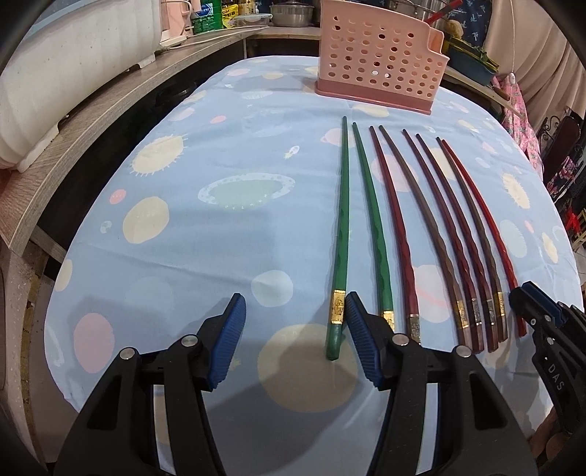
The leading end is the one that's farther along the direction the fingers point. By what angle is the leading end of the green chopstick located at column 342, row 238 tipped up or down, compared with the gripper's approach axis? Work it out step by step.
Ends: upper column 344, row 116; lower column 330, row 360
Axis, lower to upper (right, down, forward): (0.16, -0.85, 0.51)
Fingers: (-0.01, -0.27, 0.96)
Result: up by 44 degrees

